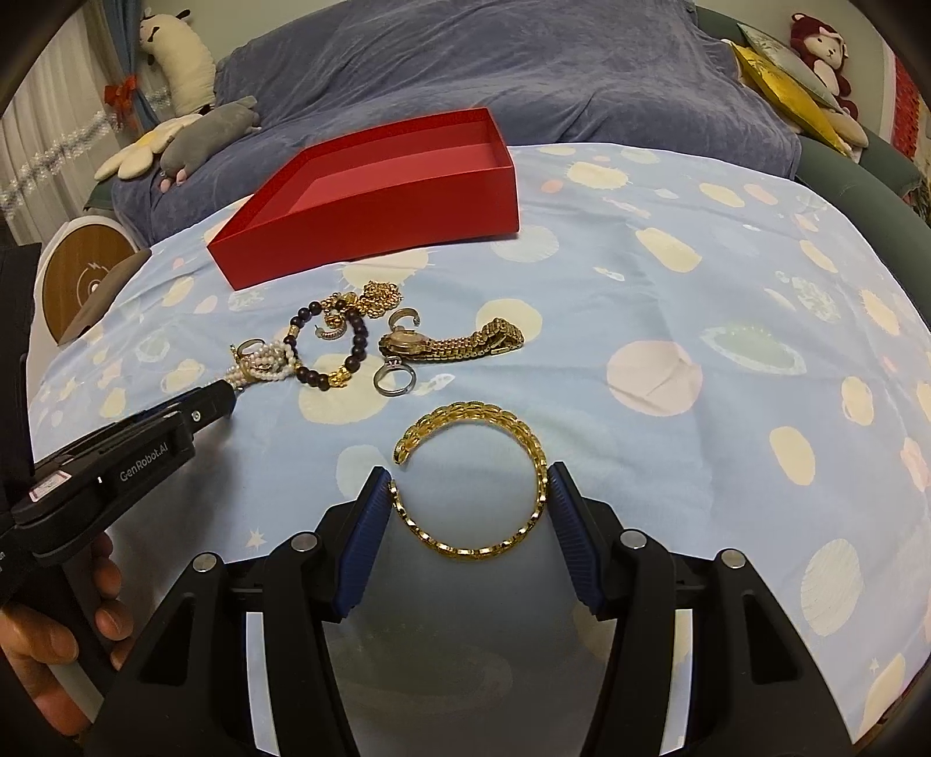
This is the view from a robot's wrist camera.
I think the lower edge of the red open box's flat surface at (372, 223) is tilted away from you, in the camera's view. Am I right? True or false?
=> true
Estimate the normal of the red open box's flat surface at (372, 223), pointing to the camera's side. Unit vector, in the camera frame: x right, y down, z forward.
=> [0.02, 0.80, -0.60]
